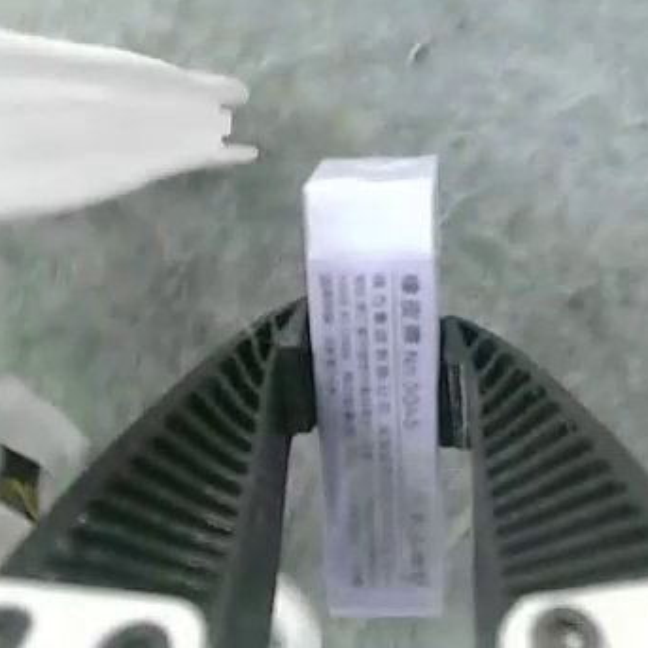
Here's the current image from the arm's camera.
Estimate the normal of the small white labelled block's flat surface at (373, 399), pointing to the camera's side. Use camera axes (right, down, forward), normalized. x=-0.22, y=0.39, z=-0.89
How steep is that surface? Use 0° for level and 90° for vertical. 44°
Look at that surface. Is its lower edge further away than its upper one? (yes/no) yes
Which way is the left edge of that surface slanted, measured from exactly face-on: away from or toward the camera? away
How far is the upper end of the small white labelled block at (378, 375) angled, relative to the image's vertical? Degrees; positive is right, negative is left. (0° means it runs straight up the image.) -2
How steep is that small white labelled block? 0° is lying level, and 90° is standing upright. 43°
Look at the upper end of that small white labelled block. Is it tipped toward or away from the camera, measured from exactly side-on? toward
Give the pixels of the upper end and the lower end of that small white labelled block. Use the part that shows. (369, 157) and (387, 620)
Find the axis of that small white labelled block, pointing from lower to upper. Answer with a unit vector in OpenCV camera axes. x=-0.06, y=-0.92, z=-0.39
